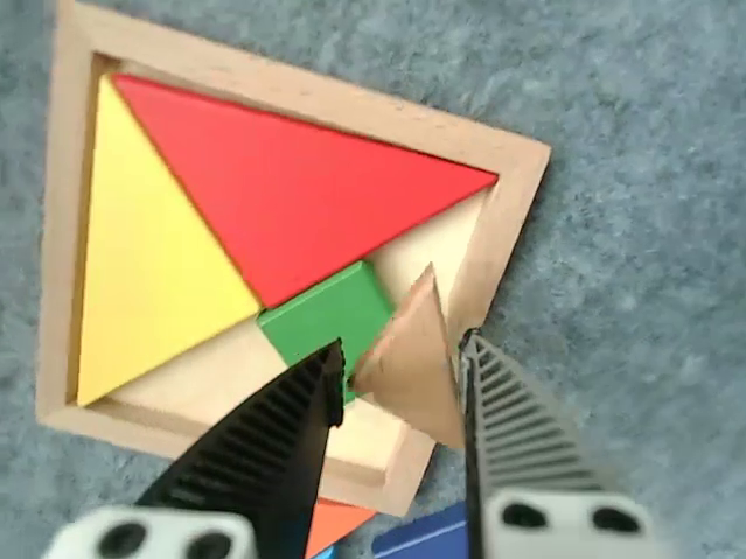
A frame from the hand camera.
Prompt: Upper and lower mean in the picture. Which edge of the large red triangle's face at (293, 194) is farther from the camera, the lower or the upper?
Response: Lower

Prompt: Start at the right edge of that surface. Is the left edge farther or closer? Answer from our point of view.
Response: Farther

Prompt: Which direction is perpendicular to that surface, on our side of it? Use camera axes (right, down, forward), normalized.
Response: [-0.07, 0.33, -0.94]

